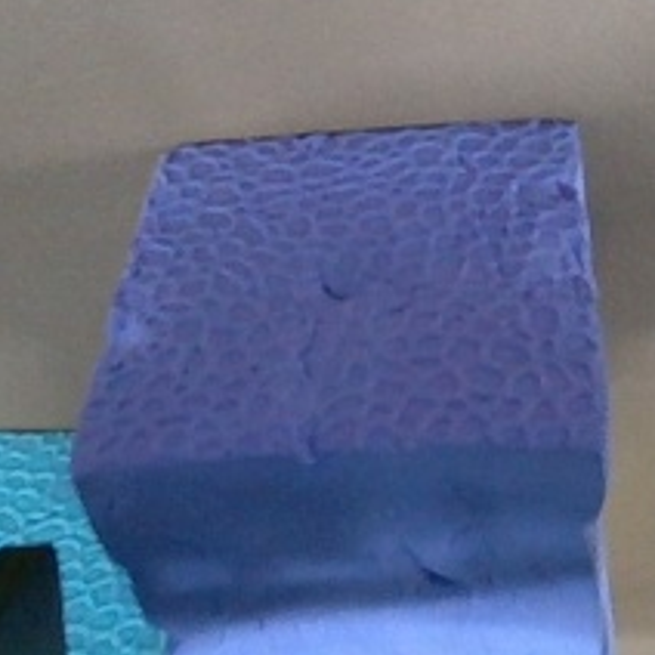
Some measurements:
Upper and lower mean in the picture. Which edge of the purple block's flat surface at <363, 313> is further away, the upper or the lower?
Upper
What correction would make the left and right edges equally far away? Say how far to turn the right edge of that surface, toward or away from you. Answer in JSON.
{"turn": "away", "degrees": 10}
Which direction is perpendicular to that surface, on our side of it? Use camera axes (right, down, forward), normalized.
x=-0.14, y=-0.71, z=-0.69
